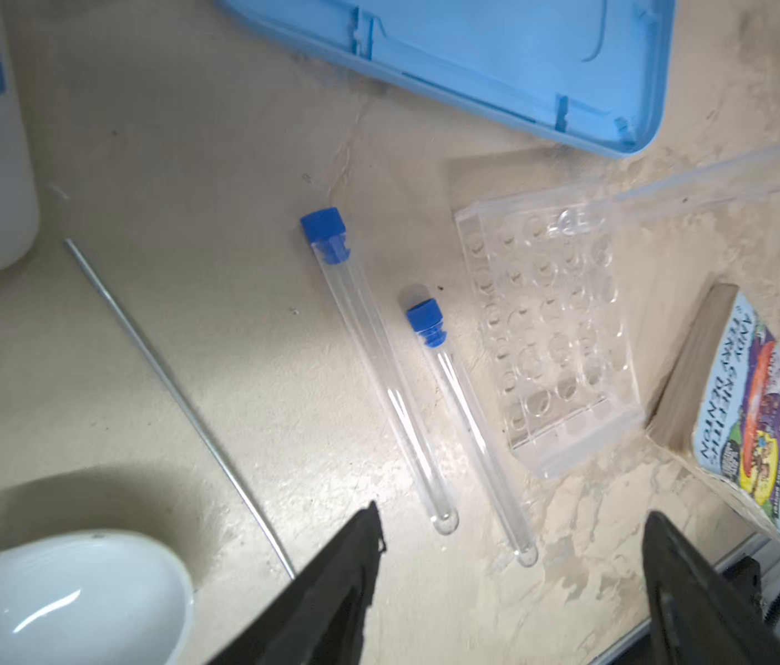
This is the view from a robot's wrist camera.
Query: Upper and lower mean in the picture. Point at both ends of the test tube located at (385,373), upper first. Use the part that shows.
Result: (319,210) and (450,533)
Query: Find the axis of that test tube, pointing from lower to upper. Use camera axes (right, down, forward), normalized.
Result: (-0.37, -0.91, -0.17)
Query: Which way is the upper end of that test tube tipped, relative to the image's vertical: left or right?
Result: left
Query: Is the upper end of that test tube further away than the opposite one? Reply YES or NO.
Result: NO
